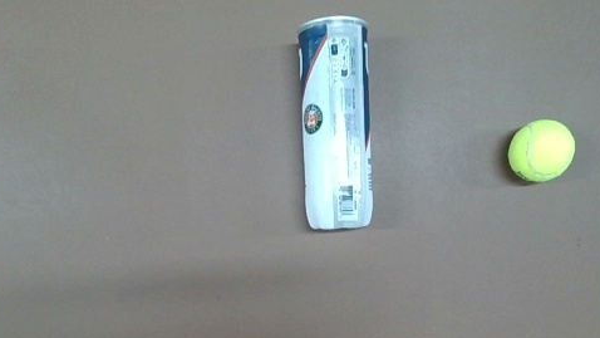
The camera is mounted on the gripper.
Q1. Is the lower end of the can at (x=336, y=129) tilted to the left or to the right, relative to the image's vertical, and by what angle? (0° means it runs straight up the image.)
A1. right by 4 degrees

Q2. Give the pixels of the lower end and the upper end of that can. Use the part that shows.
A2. (x=342, y=229) and (x=329, y=16)

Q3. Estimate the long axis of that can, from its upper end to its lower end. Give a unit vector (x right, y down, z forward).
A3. (0.08, 1.00, -0.05)

